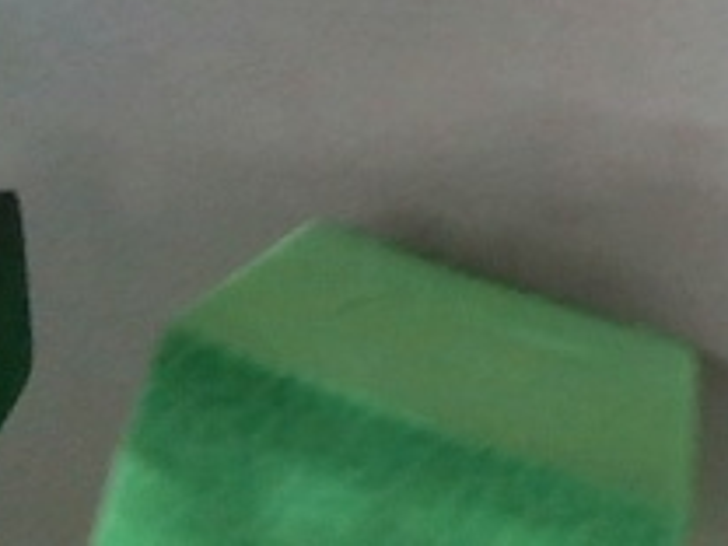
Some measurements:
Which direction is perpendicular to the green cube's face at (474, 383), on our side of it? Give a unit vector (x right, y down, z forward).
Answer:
(0.28, -0.92, -0.28)
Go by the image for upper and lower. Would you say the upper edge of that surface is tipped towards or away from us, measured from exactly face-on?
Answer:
Away
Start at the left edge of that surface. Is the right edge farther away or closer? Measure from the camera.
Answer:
Farther away
